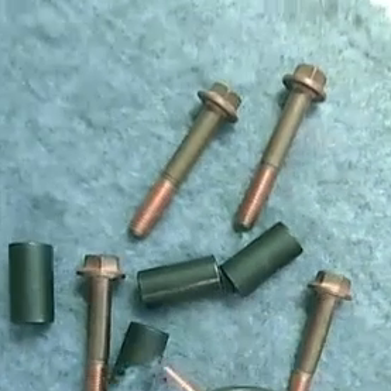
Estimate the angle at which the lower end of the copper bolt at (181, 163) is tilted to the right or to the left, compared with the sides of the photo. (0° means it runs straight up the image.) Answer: Left by 33 deg.
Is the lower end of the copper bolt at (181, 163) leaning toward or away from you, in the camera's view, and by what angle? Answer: Toward by 7 deg.
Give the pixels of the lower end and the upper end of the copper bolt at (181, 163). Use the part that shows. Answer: (134, 235) and (230, 88)
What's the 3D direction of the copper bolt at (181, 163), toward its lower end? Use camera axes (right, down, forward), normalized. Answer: x=-0.56, y=0.82, z=-0.09
